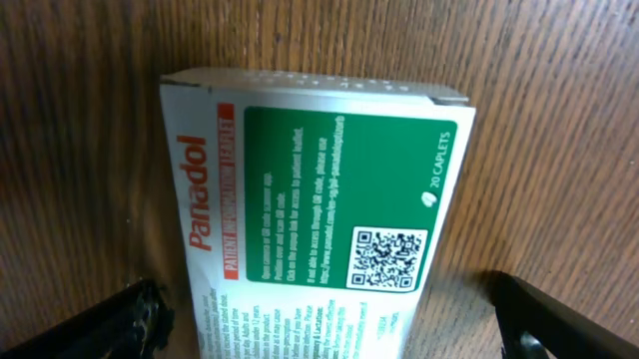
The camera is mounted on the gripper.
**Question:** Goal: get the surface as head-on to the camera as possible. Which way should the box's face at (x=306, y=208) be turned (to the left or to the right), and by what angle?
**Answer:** Turn it 6 degrees right.

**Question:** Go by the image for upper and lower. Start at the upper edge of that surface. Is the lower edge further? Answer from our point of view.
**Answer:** Yes.

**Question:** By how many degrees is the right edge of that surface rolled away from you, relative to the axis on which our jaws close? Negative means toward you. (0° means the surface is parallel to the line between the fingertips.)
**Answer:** -3

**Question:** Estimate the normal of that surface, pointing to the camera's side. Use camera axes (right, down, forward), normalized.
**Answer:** (-0.05, 0.39, -0.92)

